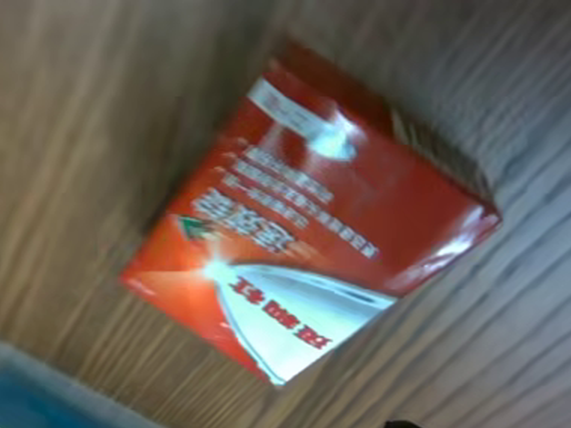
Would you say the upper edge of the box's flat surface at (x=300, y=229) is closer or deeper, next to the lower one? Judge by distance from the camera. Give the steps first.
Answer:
Normal (right, down, forward): x=-0.05, y=0.46, z=-0.89
Result: closer
